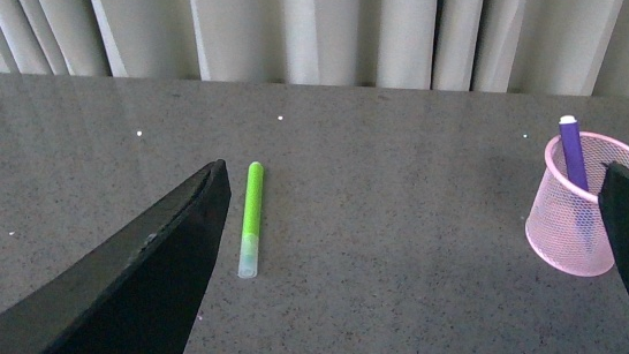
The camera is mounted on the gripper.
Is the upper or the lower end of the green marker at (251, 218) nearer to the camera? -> lower
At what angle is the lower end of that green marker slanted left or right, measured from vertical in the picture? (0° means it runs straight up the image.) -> left by 5°
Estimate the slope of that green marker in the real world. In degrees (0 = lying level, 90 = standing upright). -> 2°
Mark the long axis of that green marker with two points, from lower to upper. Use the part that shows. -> (247, 278) and (256, 161)
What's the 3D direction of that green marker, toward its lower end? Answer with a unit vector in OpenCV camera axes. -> (0.05, 0.69, -0.72)
